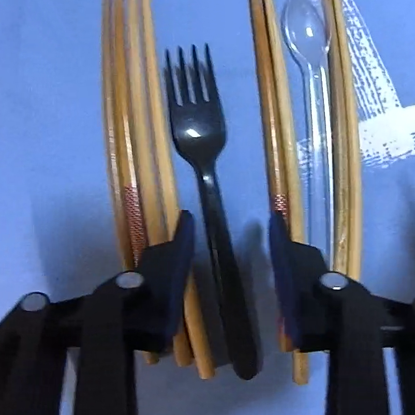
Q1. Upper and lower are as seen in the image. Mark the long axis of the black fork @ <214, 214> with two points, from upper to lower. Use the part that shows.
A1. <185, 47> and <248, 379>

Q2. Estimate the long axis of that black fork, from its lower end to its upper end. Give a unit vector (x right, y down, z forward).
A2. [-0.18, -0.98, -0.04]

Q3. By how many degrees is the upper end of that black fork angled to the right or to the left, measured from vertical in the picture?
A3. 11° to the left

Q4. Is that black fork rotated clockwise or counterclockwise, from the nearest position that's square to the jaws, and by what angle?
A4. 12° counterclockwise

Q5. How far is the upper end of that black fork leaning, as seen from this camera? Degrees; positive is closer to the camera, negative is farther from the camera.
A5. 5

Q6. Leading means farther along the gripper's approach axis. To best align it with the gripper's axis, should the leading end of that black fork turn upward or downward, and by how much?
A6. Turn it 66° downward

